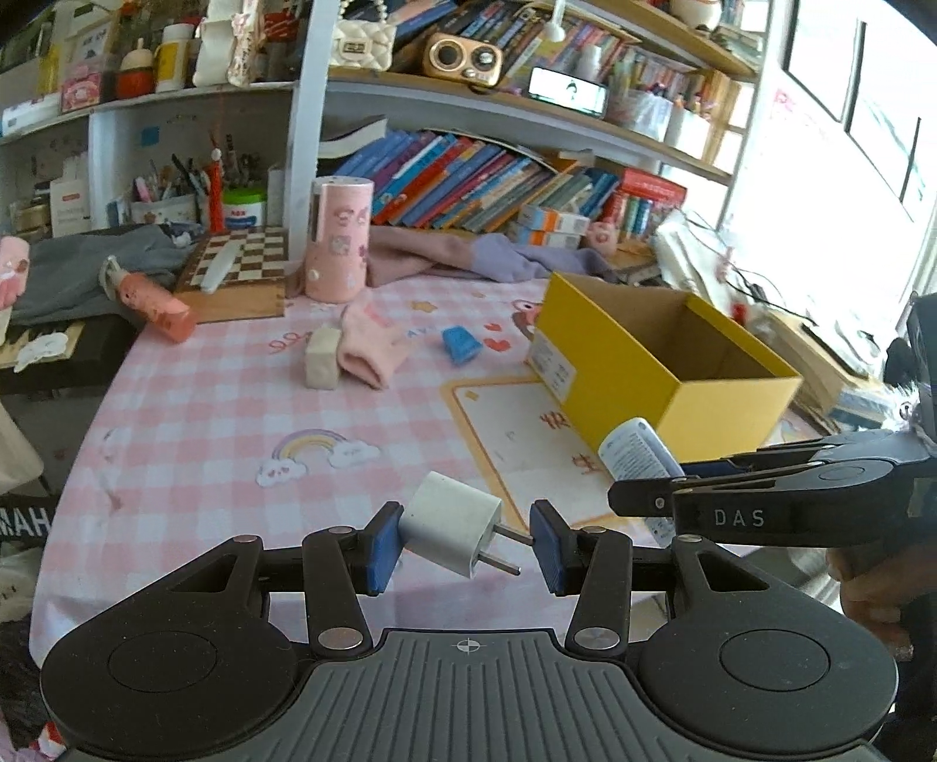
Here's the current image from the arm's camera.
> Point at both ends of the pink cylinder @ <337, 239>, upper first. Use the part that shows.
<343, 176> and <333, 303>
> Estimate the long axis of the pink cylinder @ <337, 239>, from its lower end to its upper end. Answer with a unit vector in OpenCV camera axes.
(0.18, -0.82, -0.54)
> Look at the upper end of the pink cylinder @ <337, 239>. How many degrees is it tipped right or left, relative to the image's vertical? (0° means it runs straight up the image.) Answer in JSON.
{"direction": "right", "degrees": 4}
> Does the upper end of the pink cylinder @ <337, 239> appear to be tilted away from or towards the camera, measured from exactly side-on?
Towards
